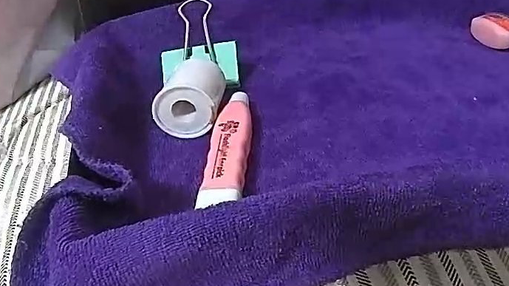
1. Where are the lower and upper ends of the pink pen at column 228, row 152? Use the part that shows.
column 216, row 212 and column 241, row 92
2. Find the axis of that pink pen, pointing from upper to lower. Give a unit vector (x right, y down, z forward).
x=-0.08, y=0.59, z=-0.80
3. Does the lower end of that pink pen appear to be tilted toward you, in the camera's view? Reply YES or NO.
YES
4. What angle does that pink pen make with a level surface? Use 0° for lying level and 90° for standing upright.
0°
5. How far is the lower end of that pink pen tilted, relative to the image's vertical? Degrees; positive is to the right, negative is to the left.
-12
